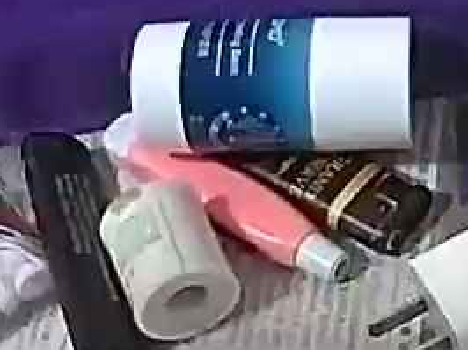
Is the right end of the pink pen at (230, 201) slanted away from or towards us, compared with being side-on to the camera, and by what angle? towards us by 33°
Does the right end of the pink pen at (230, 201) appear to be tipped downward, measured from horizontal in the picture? yep
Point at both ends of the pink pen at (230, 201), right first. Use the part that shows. (354, 271) and (107, 129)
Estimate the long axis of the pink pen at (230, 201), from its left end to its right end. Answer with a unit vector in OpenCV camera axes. [0.74, 0.41, -0.54]
